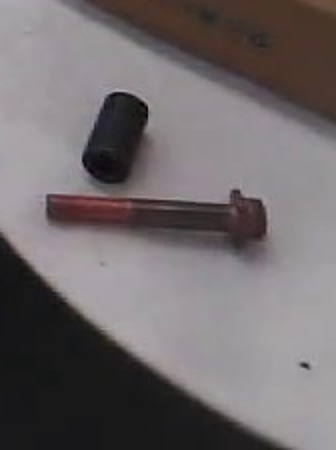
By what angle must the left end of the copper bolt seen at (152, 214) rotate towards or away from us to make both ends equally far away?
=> turn it away from us by 7 deg
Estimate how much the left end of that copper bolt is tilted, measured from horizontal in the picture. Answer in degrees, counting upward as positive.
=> 4
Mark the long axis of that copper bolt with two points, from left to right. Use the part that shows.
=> (46, 207) and (266, 221)
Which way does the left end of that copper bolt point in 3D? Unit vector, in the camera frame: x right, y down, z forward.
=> (-0.99, -0.01, -0.13)
